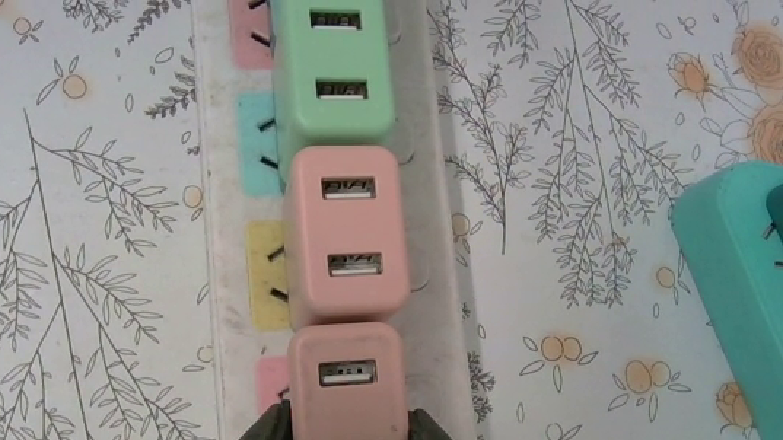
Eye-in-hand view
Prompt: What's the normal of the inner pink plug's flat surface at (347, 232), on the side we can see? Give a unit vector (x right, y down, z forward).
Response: x=0.21, y=-0.30, z=-0.93

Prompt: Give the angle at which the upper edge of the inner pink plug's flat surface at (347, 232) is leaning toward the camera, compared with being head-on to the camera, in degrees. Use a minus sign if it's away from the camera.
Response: -17

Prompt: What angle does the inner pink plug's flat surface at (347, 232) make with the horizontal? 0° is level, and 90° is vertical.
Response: 2 degrees

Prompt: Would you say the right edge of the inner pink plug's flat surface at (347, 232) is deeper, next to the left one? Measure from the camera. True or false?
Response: true

